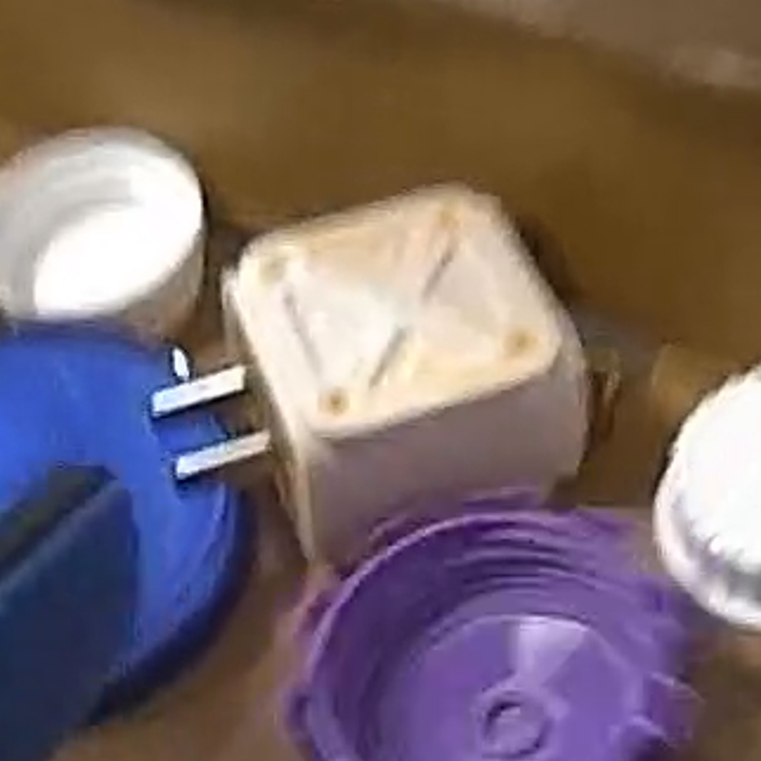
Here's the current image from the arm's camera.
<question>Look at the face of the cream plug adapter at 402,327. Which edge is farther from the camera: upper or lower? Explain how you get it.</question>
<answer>Normal (right, down, forward): x=-0.11, y=-0.61, z=-0.79
Result: the upper edge</answer>
